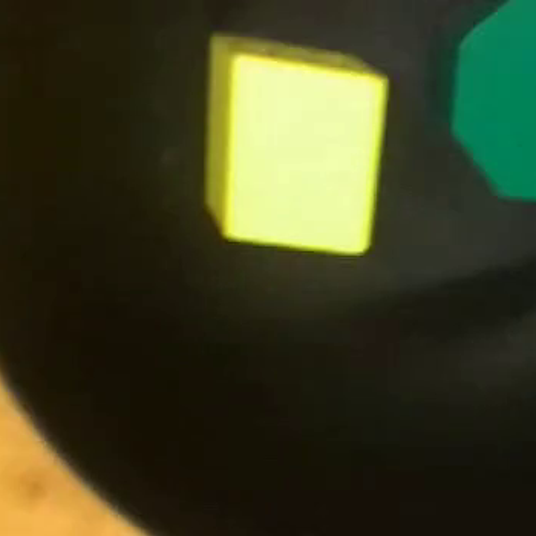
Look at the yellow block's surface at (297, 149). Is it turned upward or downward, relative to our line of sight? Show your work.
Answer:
Normal (right, down, forward): [0.02, 0.33, -0.94]
Result: Down.
